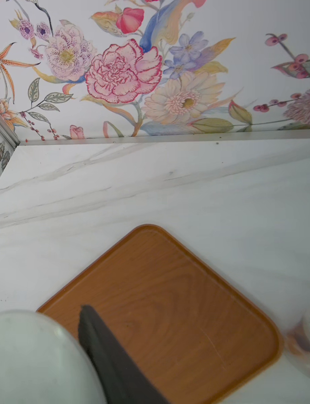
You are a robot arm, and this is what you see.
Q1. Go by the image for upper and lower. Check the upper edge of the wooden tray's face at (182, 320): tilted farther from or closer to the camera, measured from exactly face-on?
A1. Farther from the camera.

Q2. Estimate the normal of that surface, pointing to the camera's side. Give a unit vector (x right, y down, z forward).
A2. (-0.16, -0.51, -0.85)

